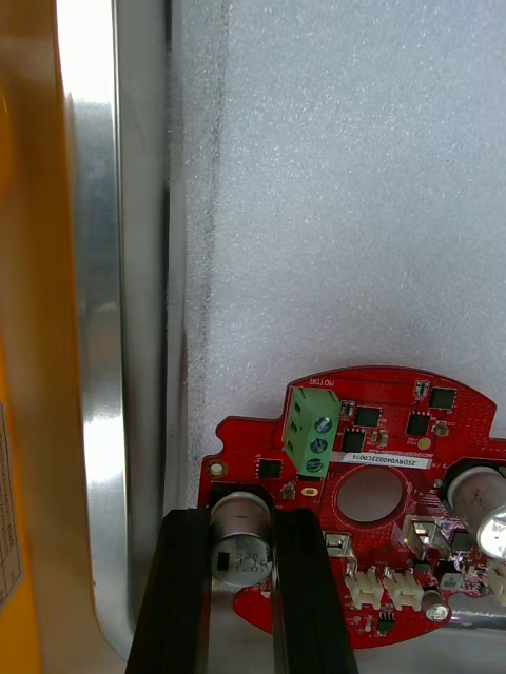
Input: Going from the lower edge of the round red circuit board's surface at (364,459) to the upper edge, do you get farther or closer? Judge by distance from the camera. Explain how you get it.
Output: Normal (right, down, forward): [0.04, 0.24, -0.97]
Result: closer
